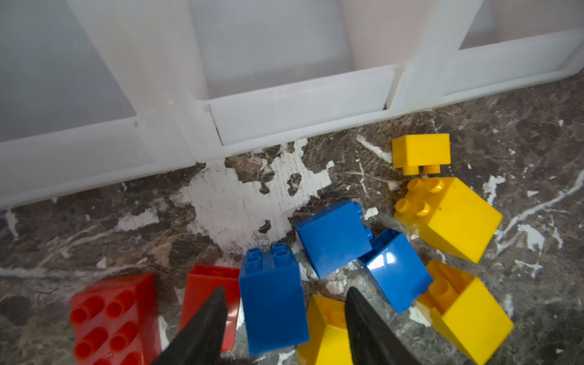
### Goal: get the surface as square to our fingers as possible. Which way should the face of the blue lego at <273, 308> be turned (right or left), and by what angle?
Turn it 4 deg left

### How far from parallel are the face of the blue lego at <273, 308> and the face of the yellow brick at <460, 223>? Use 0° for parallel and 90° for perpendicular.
2 deg

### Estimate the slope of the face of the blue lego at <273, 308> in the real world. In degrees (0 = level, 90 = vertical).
2 deg

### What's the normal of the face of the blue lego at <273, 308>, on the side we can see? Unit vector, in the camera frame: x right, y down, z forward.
x=0.12, y=0.00, z=-0.99

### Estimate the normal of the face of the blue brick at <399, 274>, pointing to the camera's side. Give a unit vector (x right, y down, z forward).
x=0.16, y=0.03, z=-0.99

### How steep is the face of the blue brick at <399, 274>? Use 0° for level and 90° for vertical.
1 deg

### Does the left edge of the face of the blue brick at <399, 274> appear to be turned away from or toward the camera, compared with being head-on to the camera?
Toward the camera

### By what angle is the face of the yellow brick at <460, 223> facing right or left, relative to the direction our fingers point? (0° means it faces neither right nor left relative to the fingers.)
6 deg right

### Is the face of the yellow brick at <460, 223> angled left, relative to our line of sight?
No

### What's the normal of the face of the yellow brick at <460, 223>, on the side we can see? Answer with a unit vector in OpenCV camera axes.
x=0.14, y=0.03, z=-0.99

